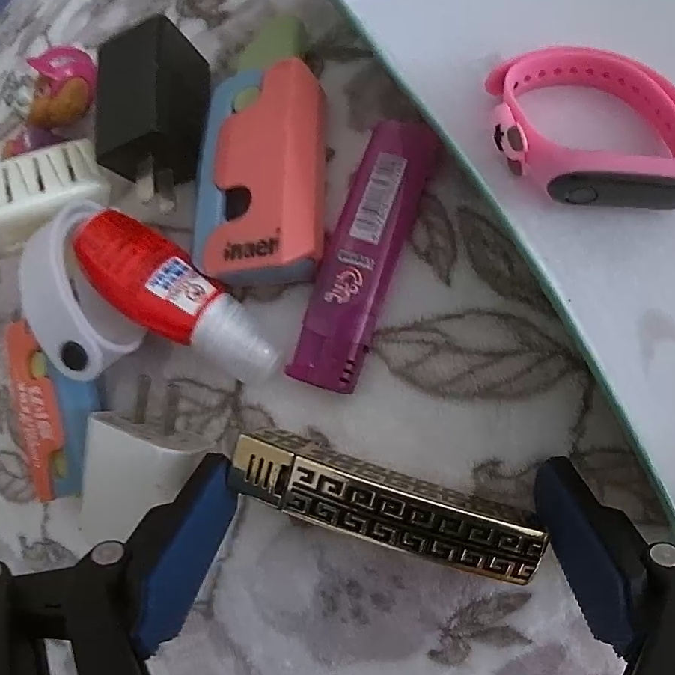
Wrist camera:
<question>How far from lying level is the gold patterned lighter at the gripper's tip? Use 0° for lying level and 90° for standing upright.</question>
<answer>4°</answer>
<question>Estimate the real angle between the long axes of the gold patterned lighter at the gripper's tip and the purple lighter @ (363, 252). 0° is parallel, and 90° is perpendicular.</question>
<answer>89°</answer>
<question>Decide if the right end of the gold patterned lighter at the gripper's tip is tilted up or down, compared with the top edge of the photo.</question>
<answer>down</answer>
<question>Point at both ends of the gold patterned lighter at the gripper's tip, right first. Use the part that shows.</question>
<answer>(543, 555) and (234, 449)</answer>
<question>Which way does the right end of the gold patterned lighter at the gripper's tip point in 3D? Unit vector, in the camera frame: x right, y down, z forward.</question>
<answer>[0.92, 0.30, -0.24]</answer>
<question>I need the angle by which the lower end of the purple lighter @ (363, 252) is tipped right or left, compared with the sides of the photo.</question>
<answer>left by 20°</answer>
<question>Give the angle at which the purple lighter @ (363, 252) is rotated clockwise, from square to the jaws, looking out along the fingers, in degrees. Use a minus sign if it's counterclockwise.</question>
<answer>20</answer>
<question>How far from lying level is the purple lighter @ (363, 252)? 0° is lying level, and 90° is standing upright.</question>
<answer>0°</answer>
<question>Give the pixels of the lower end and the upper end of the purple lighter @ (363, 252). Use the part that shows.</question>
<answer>(316, 386) and (413, 121)</answer>
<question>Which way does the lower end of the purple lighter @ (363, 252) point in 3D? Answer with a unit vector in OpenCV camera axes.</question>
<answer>[-0.33, 0.94, 0.03]</answer>
